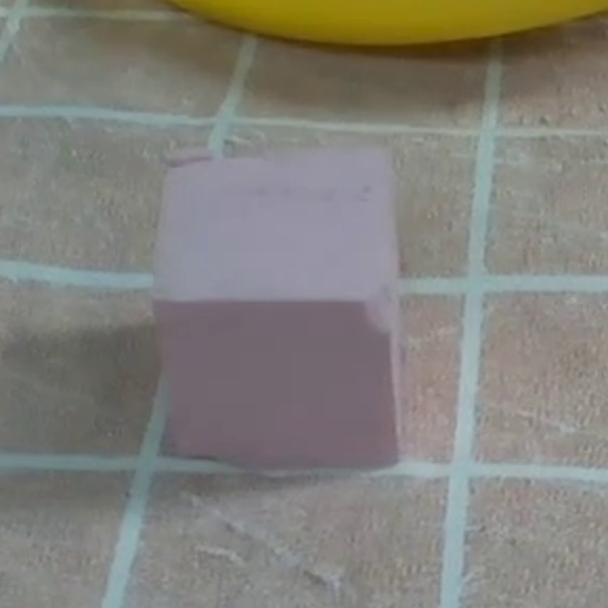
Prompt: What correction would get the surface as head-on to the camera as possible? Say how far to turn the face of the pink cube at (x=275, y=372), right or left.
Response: Turn it 9 degrees right

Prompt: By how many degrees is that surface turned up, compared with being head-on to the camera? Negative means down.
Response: -45

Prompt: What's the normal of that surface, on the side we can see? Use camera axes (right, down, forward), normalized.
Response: (-0.10, 0.68, -0.73)

